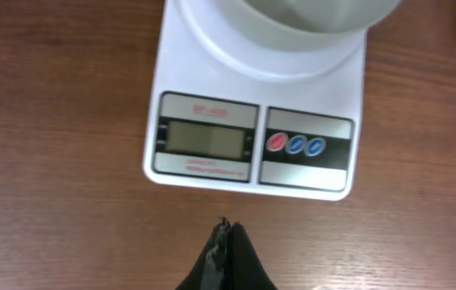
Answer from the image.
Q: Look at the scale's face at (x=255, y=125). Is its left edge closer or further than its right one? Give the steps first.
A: Normal (right, down, forward): (0.13, 0.01, -0.99)
Result: closer
